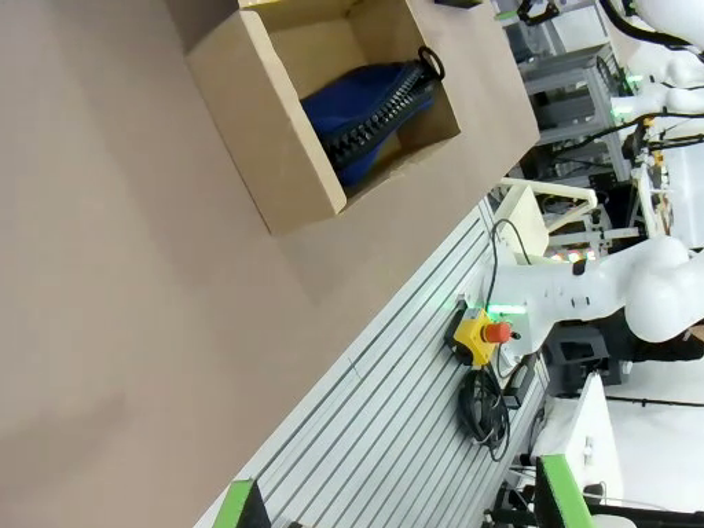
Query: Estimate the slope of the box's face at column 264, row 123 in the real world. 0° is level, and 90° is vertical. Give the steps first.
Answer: Normal (right, down, forward): [-0.55, 0.50, -0.67]
Up: [0.72, -0.11, -0.68]
Result: 90°.
